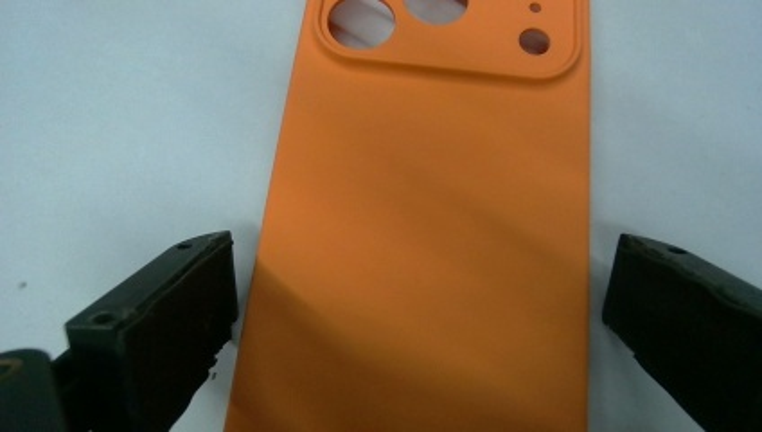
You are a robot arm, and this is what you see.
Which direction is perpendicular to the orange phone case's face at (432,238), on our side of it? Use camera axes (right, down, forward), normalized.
[-0.01, -0.15, -0.99]
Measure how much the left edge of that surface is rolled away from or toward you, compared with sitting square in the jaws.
1 degree away from me
